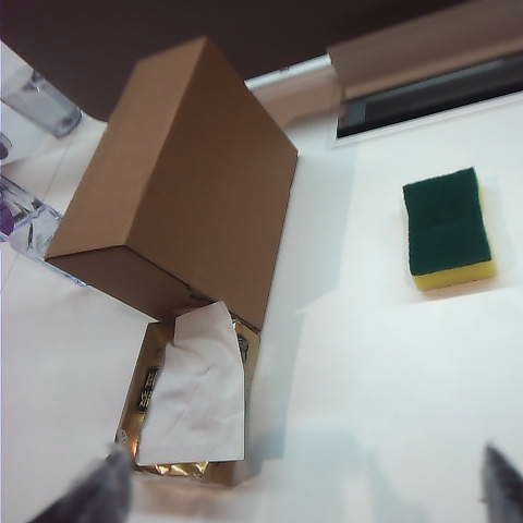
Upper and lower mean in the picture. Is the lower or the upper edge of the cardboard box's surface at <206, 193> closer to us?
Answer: the lower edge
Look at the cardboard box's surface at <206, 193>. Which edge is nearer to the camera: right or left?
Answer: the left edge
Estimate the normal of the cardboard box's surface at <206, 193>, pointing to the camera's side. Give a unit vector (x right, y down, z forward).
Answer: [0.81, -0.12, -0.58]
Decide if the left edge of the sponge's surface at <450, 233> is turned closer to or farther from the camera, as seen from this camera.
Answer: farther from the camera
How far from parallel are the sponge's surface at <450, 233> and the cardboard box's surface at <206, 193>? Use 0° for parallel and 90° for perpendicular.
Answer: 87°
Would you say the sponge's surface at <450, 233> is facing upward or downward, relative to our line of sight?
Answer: upward
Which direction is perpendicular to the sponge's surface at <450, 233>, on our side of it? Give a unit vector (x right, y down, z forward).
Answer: [-0.51, -0.49, -0.70]
